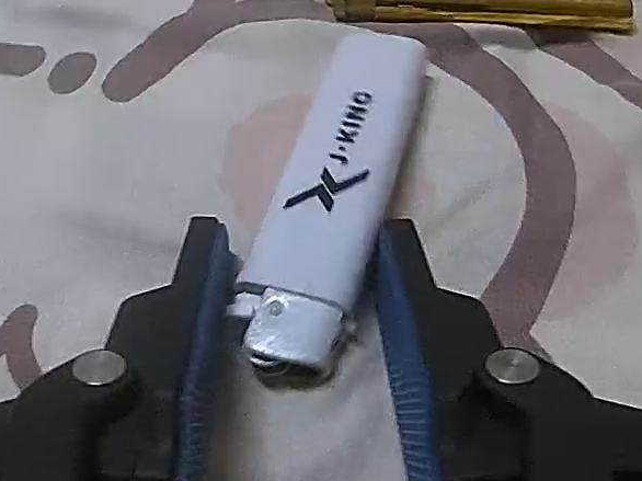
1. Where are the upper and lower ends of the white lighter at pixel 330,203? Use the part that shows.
386,31 and 271,373
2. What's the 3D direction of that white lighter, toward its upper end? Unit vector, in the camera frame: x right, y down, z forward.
x=0.28, y=-0.85, z=0.45
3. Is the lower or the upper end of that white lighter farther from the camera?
the upper end
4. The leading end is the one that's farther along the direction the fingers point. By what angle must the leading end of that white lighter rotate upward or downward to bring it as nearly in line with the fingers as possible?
turn it 33° downward
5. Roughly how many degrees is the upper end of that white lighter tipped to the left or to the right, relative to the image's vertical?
18° to the right
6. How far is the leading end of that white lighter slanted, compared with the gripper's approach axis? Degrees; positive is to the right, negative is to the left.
20
